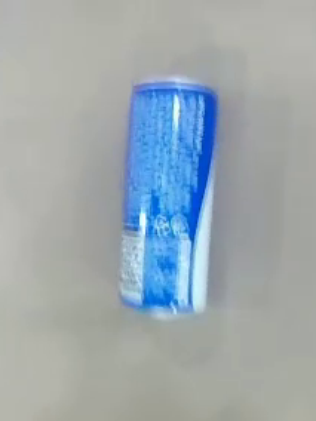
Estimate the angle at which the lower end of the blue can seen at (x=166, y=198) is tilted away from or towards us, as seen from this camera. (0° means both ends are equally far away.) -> towards by 3 deg
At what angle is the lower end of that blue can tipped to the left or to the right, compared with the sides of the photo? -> left by 4 deg
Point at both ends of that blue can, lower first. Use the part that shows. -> (x=158, y=316) and (x=175, y=80)
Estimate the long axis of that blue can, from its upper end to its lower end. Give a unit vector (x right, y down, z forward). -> [-0.07, 1.00, -0.03]
